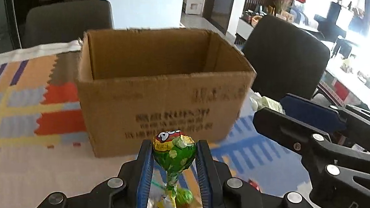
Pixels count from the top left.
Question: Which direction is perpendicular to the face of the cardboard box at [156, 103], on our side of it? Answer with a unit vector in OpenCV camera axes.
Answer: (0.29, 0.68, -0.67)

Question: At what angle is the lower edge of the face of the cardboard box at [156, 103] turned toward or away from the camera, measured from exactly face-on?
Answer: away by 44 degrees

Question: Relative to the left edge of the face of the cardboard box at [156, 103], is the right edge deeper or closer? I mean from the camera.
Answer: deeper

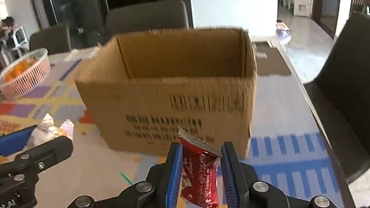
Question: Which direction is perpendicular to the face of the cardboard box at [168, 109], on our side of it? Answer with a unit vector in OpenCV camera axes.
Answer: (-0.18, 0.68, -0.71)

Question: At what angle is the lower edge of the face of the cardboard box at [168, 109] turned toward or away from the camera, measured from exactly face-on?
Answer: away by 46 degrees

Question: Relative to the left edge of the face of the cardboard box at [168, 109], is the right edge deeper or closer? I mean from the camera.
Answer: closer

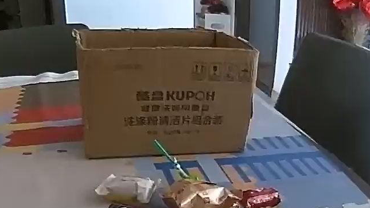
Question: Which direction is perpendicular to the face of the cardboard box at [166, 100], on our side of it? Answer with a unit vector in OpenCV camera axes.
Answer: (0.26, 0.38, -0.89)

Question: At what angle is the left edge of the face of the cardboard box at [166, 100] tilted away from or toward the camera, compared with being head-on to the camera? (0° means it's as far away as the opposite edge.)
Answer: toward by 13 degrees

